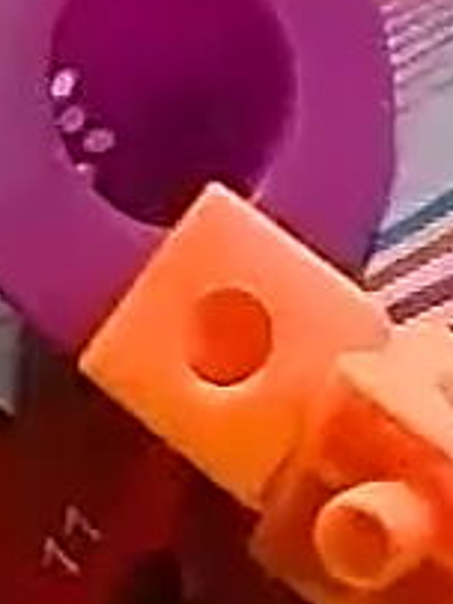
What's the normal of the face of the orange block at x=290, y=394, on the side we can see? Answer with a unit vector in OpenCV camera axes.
[-0.29, -0.27, -0.92]

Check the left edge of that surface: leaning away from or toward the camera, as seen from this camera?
Away from the camera

